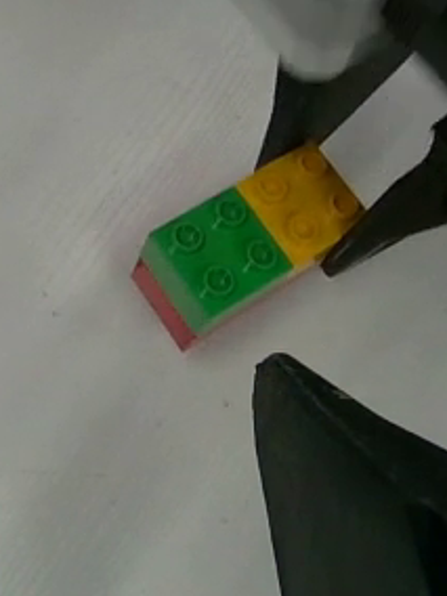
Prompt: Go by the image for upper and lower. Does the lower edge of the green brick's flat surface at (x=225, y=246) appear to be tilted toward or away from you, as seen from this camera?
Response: toward

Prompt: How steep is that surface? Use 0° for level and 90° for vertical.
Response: 2 deg

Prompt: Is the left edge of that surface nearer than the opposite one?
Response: yes

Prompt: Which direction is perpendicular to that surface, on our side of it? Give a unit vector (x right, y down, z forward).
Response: (0.21, -0.23, -0.95)

